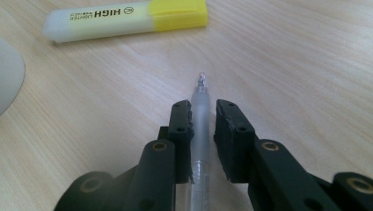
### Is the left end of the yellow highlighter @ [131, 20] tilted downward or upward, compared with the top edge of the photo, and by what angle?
4 degrees down

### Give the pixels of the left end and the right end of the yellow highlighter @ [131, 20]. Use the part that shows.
[40, 26] and [208, 16]

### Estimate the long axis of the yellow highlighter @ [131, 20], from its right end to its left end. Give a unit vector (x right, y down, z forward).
x=-1.00, y=0.06, z=0.00

